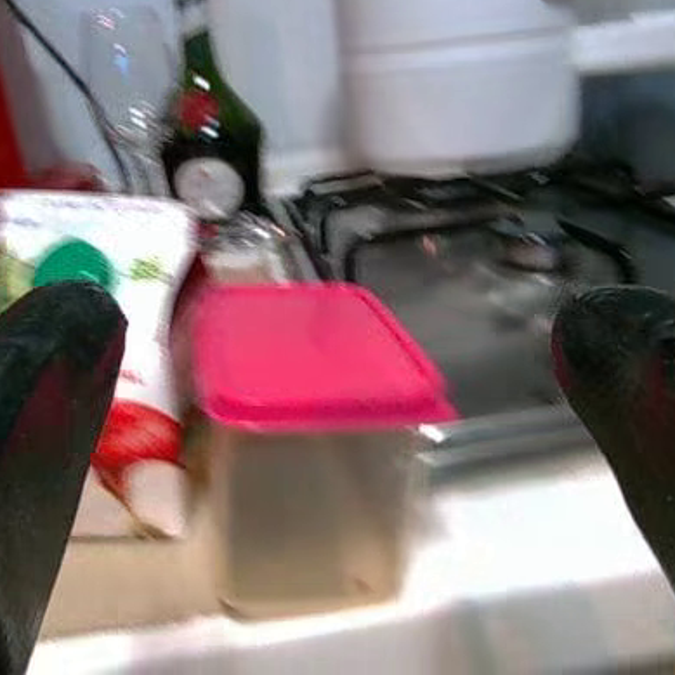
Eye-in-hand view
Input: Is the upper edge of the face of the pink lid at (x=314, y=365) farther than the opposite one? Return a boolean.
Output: True
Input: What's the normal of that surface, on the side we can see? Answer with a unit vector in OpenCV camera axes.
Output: x=0.01, y=-0.89, z=-0.46
